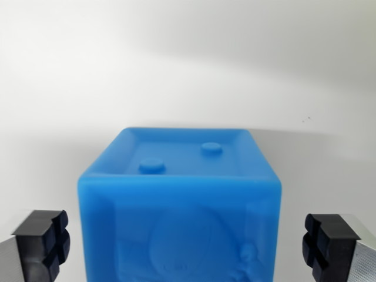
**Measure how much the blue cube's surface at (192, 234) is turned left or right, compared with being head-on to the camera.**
0°

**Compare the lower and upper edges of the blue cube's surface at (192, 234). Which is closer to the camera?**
the upper edge

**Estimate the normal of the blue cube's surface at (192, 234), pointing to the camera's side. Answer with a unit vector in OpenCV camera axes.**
(-0.02, 0.21, -0.98)

